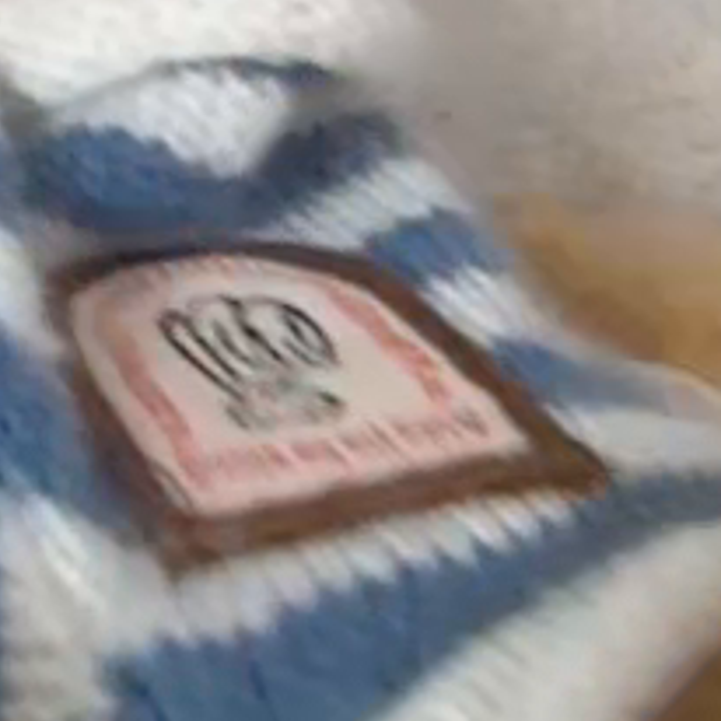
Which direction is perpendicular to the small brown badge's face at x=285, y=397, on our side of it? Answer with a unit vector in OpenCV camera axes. (0.28, -0.78, -0.56)
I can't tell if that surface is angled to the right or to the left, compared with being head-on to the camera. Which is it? right
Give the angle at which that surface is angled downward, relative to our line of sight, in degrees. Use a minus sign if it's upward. -53
